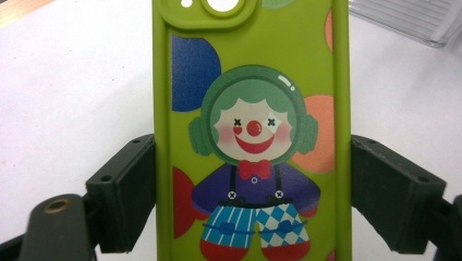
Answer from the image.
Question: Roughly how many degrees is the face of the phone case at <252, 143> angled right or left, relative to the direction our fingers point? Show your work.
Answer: Normal (right, down, forward): x=0.01, y=0.01, z=-1.00
Fingers: x=0.00, y=-0.30, z=0.95
Result: 1 degree right.

